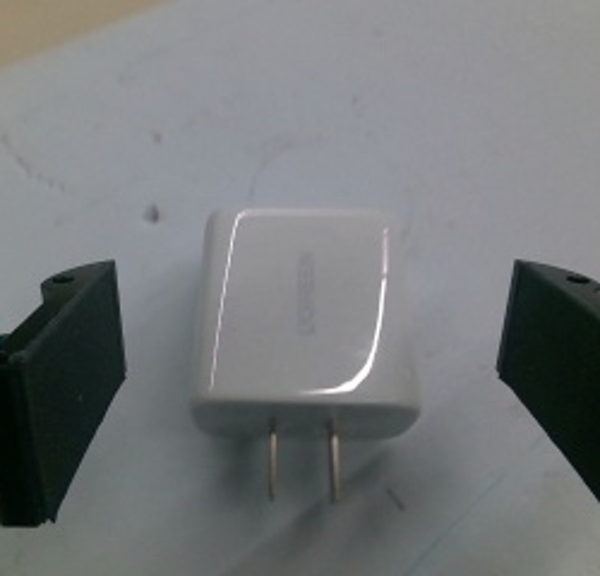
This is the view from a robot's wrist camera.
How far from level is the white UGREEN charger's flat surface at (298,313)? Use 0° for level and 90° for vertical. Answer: 0°.
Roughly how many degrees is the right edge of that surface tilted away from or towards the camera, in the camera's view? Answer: Away by 4°.
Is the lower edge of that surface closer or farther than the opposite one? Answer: Closer.
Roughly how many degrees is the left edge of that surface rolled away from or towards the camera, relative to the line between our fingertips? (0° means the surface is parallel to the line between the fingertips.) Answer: 0°.
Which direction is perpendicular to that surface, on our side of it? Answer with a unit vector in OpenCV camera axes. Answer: [0.06, -0.50, -0.86]
